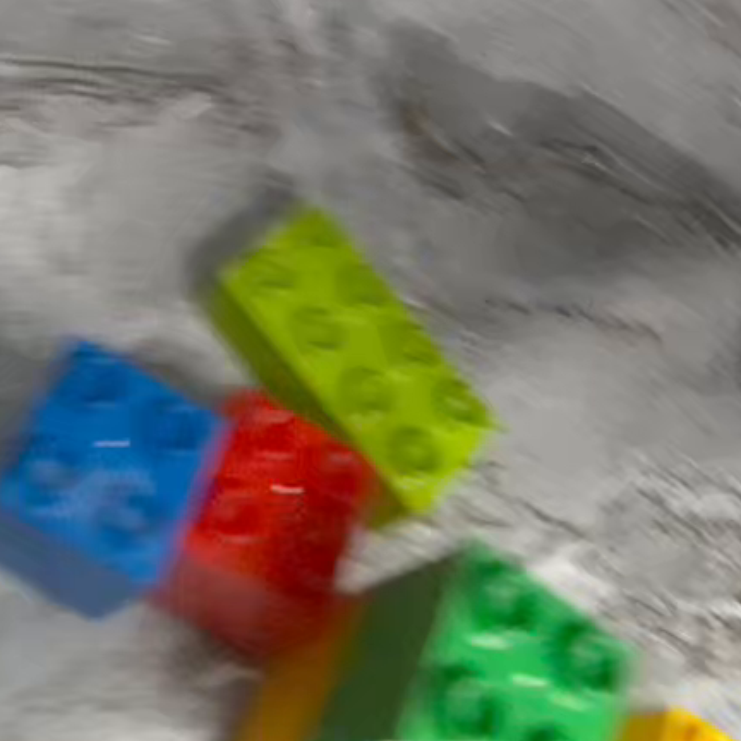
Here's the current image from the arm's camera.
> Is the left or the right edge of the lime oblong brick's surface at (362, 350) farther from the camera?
Right.
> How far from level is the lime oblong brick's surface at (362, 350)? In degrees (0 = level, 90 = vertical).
2 deg.
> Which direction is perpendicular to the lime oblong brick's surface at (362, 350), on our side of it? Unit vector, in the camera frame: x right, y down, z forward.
x=0.42, y=-0.33, z=-0.84
